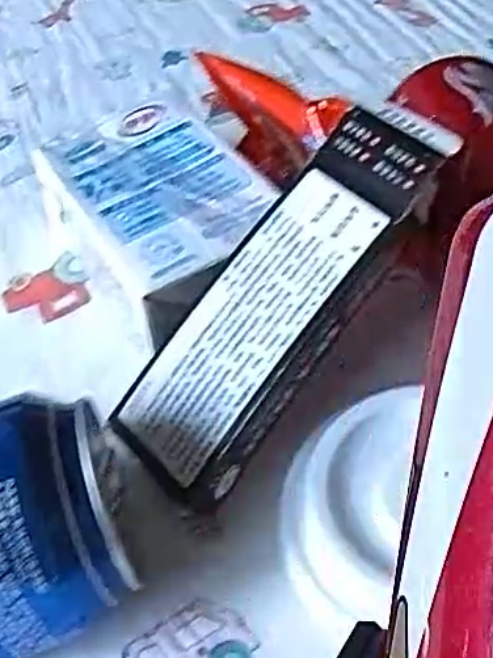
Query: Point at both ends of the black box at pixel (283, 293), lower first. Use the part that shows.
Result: (156, 485) and (425, 112)
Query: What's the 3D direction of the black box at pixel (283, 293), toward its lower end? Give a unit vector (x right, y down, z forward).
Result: x=-0.58, y=0.81, z=0.04
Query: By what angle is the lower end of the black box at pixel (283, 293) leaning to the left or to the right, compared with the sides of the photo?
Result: left by 36°
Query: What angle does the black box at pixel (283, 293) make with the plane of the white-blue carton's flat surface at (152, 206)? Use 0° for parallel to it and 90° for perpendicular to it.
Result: 32°
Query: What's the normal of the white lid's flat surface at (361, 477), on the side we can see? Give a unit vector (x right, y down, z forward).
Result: x=-0.07, y=-0.63, z=-0.77
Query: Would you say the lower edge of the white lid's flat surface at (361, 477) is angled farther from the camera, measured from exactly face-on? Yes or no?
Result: no
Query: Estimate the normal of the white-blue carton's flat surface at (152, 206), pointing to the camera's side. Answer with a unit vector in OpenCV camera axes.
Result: x=-0.11, y=-0.68, z=-0.72
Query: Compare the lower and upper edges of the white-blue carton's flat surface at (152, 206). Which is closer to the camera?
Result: lower
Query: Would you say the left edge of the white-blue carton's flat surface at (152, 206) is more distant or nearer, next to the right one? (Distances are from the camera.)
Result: more distant
